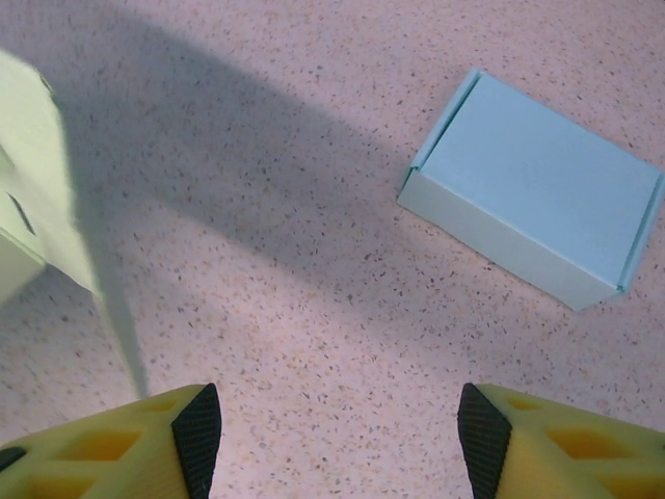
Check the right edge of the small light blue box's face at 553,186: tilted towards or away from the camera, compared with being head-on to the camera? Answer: Away.
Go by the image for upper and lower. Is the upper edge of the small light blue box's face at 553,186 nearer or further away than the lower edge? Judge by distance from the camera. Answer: Further away.
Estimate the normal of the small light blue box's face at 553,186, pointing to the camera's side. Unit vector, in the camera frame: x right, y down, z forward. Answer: [0.07, -0.33, -0.94]
